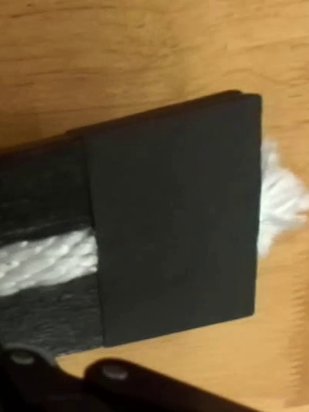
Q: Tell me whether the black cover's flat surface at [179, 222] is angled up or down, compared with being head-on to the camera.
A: Down.
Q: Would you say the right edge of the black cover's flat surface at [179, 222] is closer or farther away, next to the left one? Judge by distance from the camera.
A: Farther away.
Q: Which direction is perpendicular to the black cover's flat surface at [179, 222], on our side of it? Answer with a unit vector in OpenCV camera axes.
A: (0.48, 0.19, -0.85)
